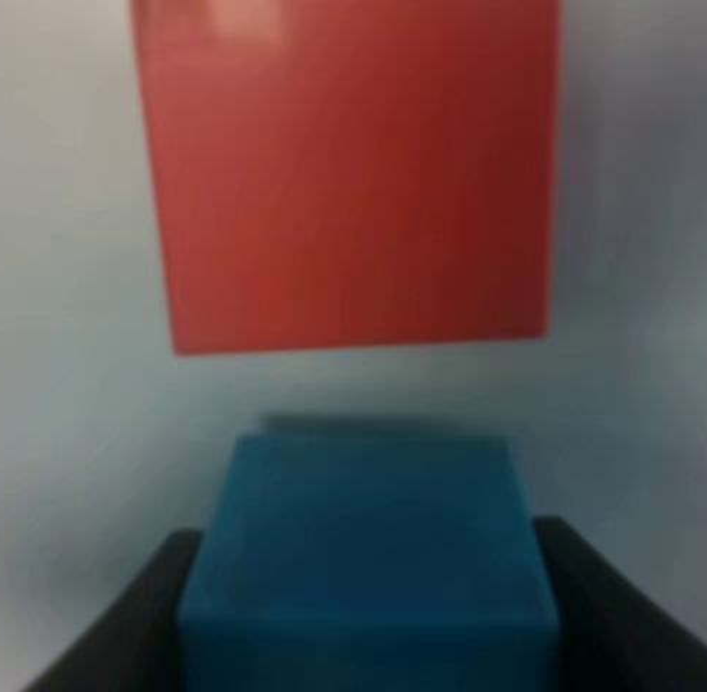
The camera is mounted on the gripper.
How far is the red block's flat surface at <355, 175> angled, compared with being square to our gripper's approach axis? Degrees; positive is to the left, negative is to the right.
3

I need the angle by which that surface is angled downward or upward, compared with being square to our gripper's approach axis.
4 deg up.

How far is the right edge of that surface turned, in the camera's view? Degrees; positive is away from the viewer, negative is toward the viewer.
1

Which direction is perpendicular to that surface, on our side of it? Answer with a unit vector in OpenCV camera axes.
x=0.01, y=0.32, z=-0.95

